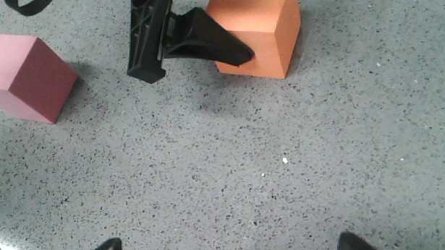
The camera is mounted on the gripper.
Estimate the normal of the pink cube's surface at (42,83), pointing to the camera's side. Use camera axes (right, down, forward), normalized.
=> (0.91, 0.15, -0.38)
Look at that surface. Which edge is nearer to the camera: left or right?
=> The left edge
